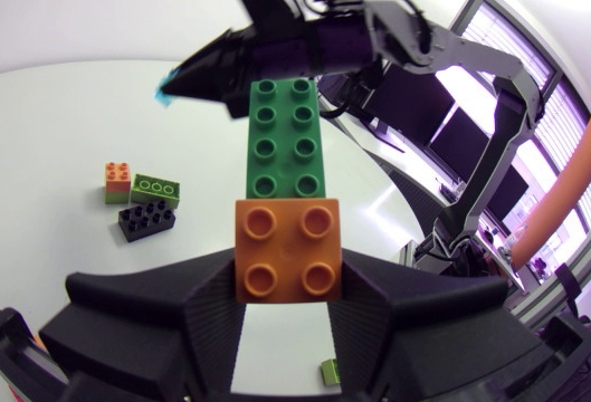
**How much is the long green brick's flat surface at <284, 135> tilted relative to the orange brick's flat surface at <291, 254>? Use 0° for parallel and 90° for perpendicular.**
4 degrees

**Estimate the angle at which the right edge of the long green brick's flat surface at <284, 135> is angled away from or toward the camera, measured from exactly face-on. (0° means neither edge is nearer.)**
2 degrees away

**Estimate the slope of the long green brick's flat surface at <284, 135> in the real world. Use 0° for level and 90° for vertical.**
48 degrees

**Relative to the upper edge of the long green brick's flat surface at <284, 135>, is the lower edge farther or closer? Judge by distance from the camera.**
Closer

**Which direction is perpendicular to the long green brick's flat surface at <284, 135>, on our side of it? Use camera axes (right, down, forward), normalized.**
(0.07, -0.18, -0.98)

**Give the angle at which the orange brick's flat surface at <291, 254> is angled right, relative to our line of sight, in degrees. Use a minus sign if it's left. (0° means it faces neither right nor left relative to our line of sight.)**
3

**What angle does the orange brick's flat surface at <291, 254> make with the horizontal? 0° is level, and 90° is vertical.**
51 degrees

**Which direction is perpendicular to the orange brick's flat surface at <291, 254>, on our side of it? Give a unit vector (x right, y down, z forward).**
(0.07, -0.11, -0.99)

